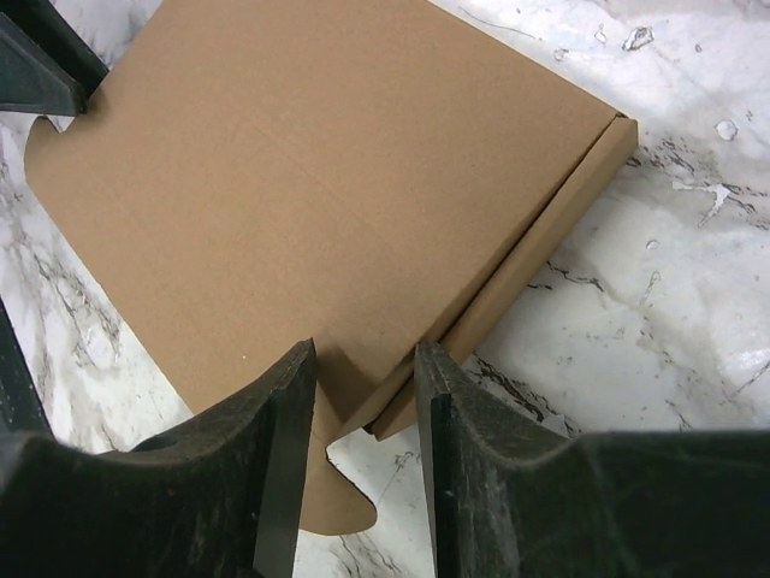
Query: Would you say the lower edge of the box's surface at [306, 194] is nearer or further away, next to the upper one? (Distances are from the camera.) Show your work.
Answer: Normal (right, down, forward): (-0.35, -0.15, -0.92)
Result: Nearer.
